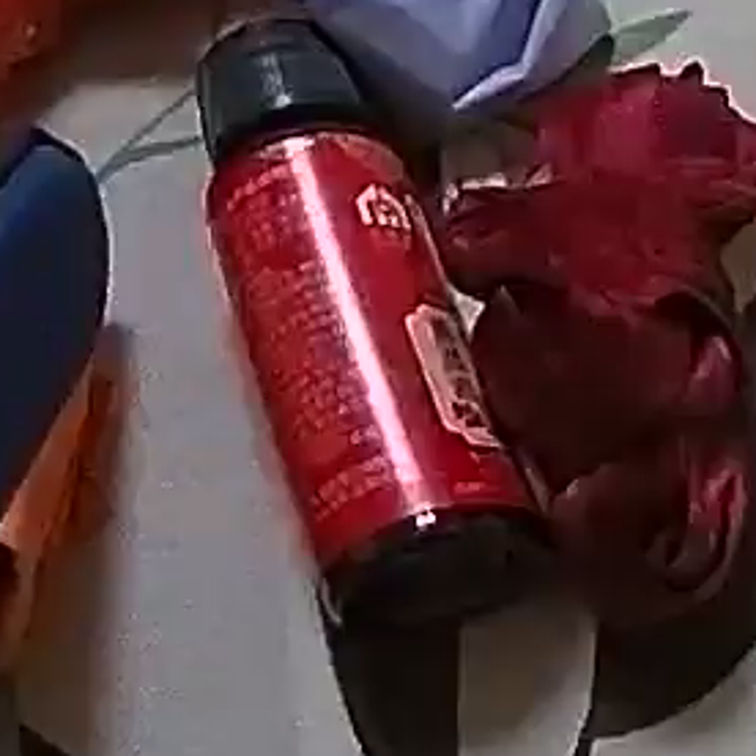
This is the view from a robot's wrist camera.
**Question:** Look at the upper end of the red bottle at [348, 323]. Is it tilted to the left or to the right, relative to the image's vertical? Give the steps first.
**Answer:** Ends: upper [258, 22]; lower [453, 618]
Result: left

